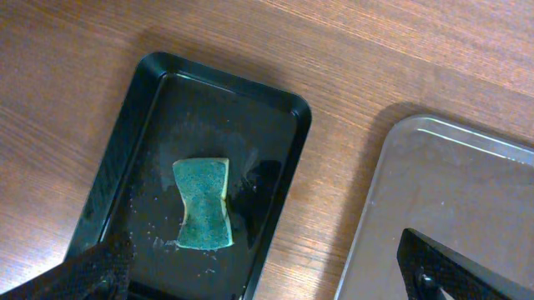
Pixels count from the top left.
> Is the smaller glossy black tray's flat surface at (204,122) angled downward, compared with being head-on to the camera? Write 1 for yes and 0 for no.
0
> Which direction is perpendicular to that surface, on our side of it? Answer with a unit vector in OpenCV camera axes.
(0.01, -0.07, -1.00)
